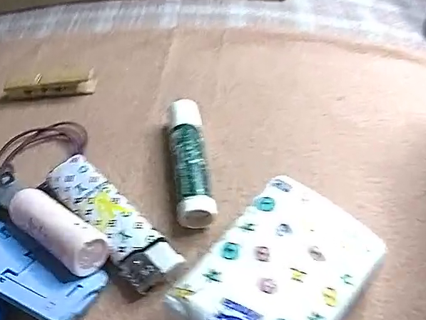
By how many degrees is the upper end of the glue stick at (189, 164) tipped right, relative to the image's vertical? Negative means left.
-7
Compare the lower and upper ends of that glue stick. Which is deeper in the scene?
Upper.
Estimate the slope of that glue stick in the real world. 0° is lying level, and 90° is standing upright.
1°.
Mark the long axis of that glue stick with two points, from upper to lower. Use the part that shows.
(180, 99) and (196, 230)
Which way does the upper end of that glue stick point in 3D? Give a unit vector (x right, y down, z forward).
x=-0.11, y=-0.77, z=0.63
